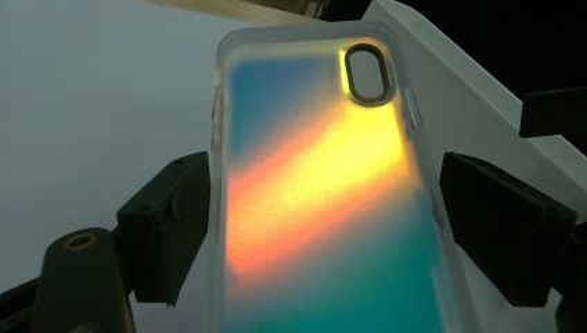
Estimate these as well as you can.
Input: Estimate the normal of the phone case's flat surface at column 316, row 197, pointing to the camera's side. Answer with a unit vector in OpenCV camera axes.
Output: (-0.03, -0.45, -0.89)
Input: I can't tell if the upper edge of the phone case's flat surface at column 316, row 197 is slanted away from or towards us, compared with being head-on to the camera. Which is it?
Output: away
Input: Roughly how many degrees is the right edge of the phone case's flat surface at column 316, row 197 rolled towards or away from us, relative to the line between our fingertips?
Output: 1 deg towards
